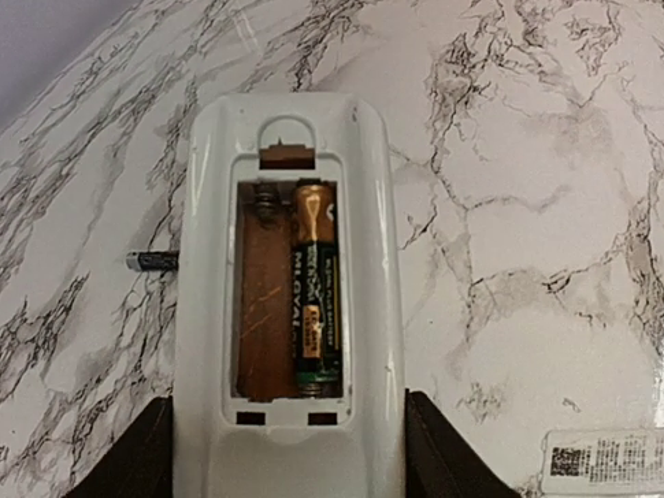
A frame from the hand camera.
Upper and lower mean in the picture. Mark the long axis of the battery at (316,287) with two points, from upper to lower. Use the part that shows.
(314,179) and (317,396)
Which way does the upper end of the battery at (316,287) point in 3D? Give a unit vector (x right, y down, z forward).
x=-0.03, y=-0.96, z=0.26
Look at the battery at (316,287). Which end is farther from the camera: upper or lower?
Upper.
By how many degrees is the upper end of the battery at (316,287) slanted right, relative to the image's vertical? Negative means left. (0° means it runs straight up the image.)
-1
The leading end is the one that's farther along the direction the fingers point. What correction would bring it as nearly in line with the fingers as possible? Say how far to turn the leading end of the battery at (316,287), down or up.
Turn it down by 42°.
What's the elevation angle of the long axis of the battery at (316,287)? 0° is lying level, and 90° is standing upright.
19°.
